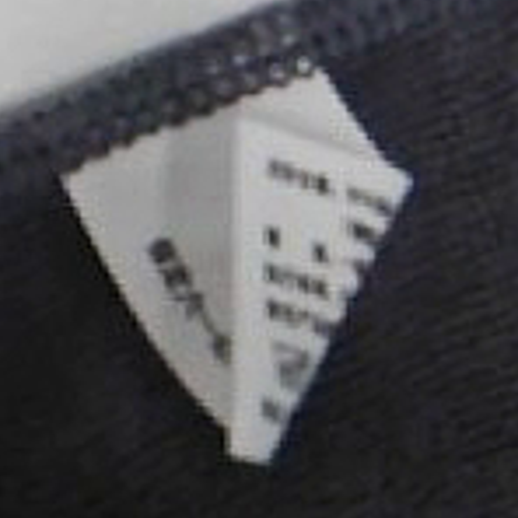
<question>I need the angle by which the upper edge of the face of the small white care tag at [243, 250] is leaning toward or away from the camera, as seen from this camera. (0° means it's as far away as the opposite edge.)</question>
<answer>3 degrees toward the camera</answer>
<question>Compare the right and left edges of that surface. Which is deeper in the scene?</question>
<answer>The right edge</answer>
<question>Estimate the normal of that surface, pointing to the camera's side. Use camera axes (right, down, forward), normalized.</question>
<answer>[0.49, 0.04, -0.87]</answer>
